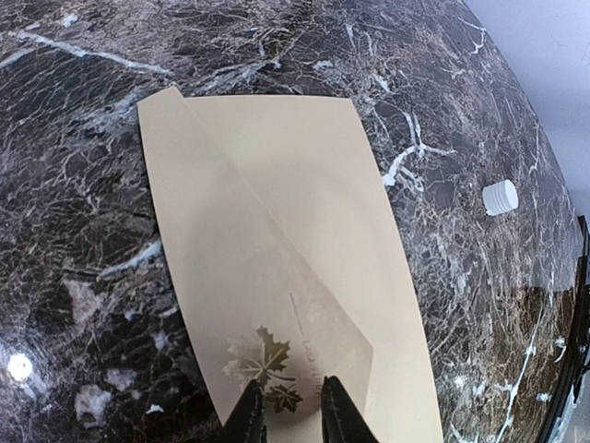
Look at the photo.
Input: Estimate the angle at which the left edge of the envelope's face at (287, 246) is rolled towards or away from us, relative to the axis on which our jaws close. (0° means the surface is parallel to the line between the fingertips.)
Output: towards us by 28°
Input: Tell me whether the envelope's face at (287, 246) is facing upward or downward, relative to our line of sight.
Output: upward
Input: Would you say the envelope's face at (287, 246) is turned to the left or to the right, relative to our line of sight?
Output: to the right
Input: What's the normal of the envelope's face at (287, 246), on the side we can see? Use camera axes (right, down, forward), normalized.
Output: x=0.48, y=-0.24, z=-0.85
